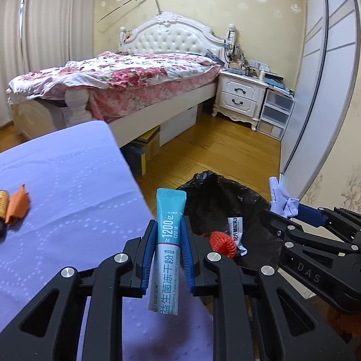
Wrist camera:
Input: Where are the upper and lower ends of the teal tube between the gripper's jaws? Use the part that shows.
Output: 173,189 and 161,314
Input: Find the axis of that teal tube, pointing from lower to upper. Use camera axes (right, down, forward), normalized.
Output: (0.03, -0.74, 0.68)
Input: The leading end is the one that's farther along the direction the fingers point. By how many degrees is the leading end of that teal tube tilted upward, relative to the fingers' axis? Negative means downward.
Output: 32
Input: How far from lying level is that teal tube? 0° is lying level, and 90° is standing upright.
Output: 4°
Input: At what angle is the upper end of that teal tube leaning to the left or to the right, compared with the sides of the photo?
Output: 5° right
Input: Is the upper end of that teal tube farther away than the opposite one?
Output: yes
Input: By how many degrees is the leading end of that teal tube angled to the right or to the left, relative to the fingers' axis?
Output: 6° right
